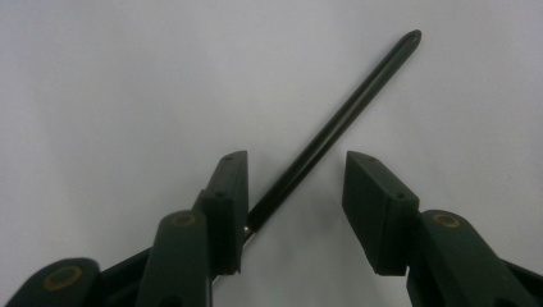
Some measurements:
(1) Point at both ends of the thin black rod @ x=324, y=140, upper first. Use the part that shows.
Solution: x=418, y=31 and x=241, y=235
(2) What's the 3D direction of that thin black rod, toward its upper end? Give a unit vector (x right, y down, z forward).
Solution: x=0.66, y=-0.75, z=0.02
